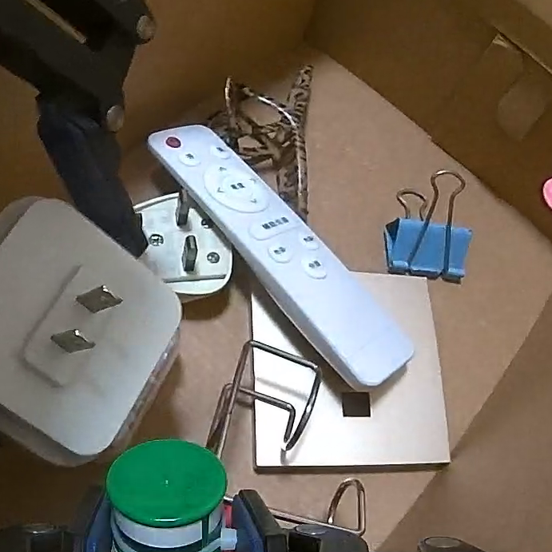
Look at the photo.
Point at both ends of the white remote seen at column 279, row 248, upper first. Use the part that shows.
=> column 162, row 124 and column 389, row 378
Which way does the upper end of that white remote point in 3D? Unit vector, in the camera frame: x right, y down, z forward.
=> x=-0.63, y=-0.73, z=0.25
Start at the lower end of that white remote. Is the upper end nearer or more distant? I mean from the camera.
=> More distant
